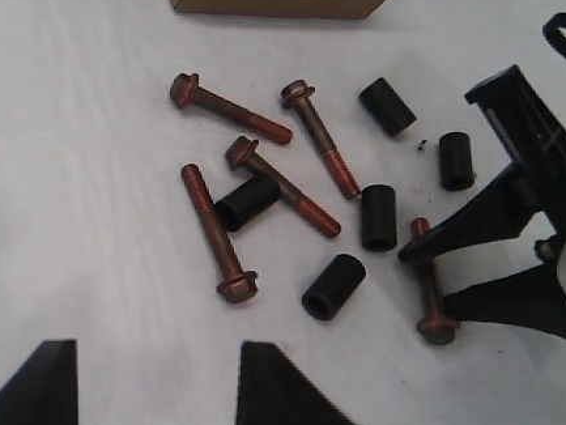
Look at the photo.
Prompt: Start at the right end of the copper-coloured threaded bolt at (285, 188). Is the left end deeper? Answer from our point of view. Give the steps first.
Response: Ends: left (234, 142); right (338, 235)
Axis, right to left (right, down, forward): x=-0.72, y=-0.66, z=-0.23
Result: No.

